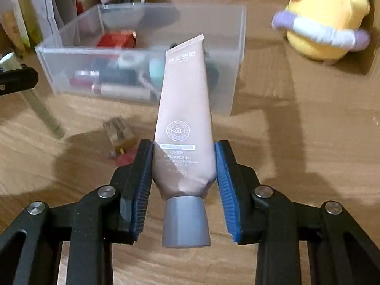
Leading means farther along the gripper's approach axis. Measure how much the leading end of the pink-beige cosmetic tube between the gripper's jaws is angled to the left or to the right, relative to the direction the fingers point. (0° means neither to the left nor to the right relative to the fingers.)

2° right

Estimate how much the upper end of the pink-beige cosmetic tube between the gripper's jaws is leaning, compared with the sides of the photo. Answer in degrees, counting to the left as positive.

-1

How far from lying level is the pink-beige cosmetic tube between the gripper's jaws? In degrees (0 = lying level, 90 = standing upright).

8°

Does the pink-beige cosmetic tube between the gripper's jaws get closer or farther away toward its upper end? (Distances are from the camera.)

farther away

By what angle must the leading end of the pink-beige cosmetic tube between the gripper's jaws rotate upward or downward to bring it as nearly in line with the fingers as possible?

turn it 31° down

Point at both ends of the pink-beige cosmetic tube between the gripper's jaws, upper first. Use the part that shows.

[186, 34] and [182, 248]

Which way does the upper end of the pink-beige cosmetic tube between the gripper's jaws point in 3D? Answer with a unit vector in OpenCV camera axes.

(0.00, -0.85, 0.53)

